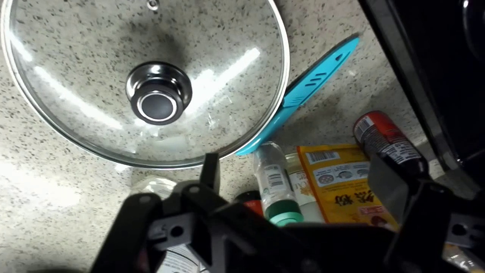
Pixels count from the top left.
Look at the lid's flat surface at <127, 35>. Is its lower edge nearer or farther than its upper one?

Farther

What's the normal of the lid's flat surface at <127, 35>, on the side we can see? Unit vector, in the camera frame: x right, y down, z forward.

(0.14, 0.66, -0.74)

